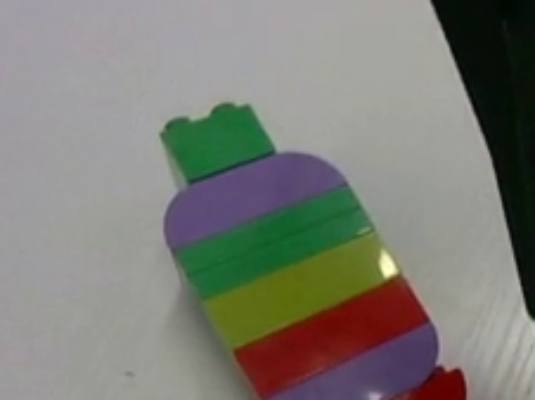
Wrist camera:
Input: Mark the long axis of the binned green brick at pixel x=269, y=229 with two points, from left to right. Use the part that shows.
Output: x=179, y=266 and x=355, y=195
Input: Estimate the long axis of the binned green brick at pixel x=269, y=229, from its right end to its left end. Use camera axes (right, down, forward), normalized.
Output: (-0.90, 0.41, -0.15)
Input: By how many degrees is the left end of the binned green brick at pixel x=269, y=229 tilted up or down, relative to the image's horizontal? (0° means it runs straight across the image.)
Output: 22 degrees down
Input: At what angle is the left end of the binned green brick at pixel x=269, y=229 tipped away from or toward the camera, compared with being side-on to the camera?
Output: 8 degrees toward
